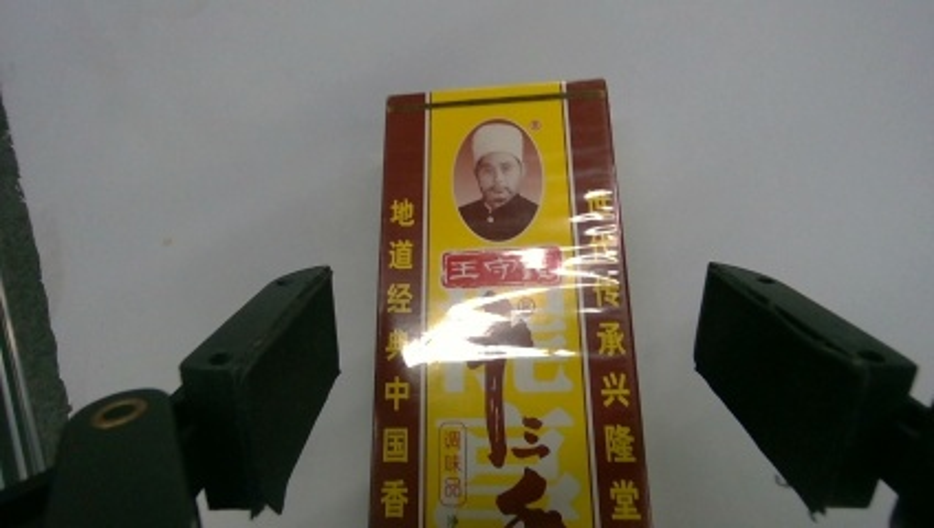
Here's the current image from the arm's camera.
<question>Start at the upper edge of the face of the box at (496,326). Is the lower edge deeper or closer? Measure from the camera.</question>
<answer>closer</answer>
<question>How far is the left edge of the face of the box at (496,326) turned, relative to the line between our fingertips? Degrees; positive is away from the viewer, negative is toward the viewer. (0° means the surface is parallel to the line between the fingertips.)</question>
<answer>6</answer>
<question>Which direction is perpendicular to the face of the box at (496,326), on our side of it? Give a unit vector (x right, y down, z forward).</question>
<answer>(-0.11, -0.29, -0.95)</answer>
